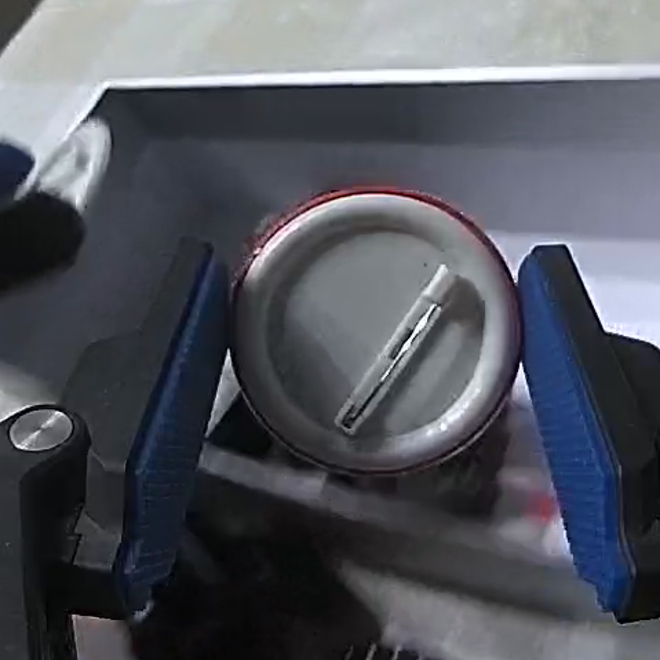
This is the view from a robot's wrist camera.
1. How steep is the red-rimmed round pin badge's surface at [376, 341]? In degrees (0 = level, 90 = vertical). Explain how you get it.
Normal (right, down, forward): (-0.17, -0.02, -0.99)
Up: (-0.45, -0.48, -0.75)
Result: 35°
